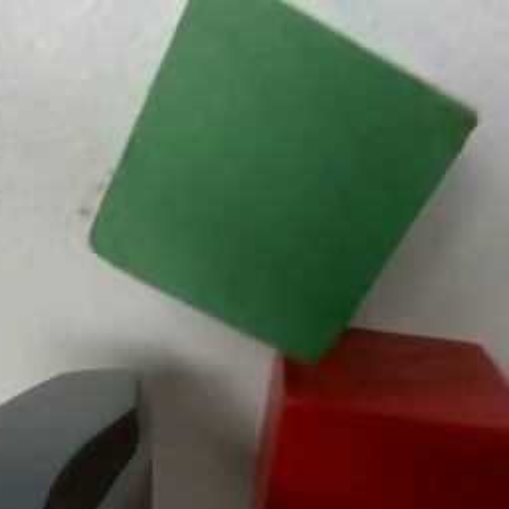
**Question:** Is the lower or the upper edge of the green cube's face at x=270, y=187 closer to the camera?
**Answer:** upper

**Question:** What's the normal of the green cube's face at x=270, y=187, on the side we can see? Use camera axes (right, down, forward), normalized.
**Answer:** [-0.01, 0.27, -0.96]

